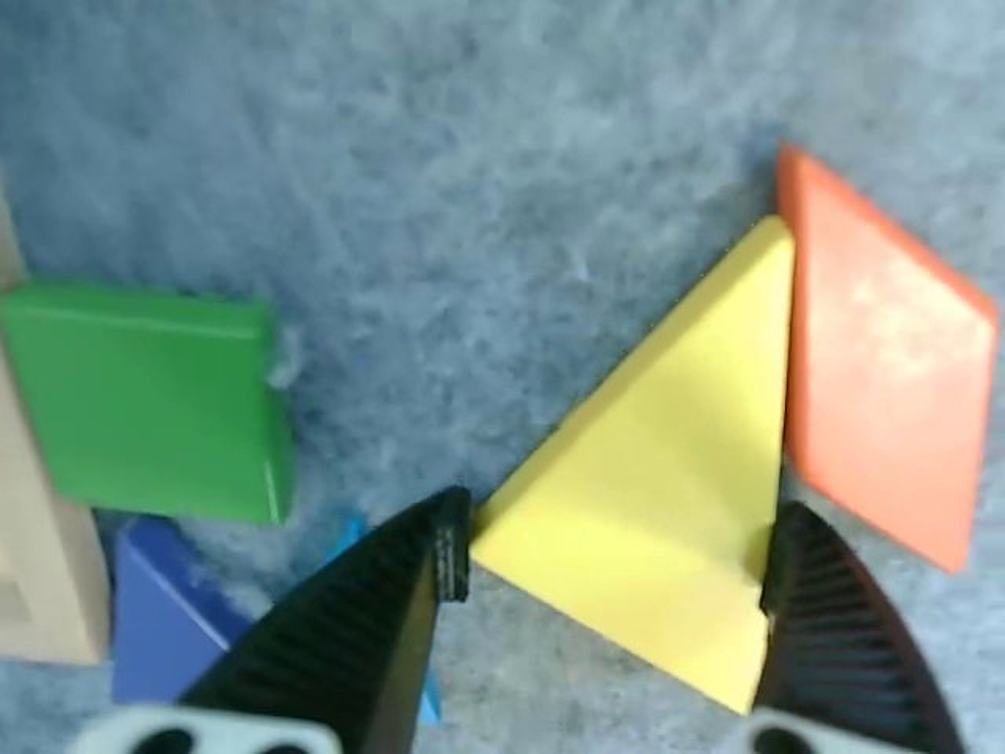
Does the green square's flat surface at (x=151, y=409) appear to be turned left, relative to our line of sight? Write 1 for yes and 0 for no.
1

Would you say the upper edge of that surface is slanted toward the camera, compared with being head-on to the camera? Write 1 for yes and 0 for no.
1

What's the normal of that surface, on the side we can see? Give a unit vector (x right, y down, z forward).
[-0.10, 0.49, -0.87]

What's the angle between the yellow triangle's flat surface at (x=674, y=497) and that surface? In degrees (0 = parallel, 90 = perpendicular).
1 deg

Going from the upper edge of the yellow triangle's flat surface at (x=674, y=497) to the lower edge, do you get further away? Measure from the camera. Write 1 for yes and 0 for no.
1

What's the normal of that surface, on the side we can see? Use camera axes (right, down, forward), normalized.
[-0.08, 0.47, -0.88]

